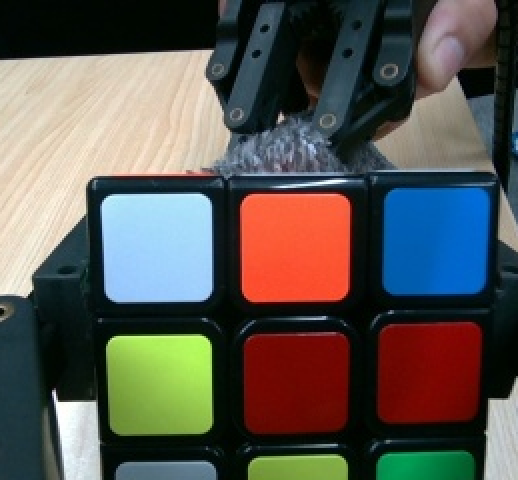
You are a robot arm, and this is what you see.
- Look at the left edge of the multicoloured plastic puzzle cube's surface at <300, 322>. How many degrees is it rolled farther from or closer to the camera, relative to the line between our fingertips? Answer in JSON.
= {"direction": "farther", "degrees": 1}
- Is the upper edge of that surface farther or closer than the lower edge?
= Closer
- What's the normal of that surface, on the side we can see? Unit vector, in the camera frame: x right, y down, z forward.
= [0.03, 0.13, -0.99]
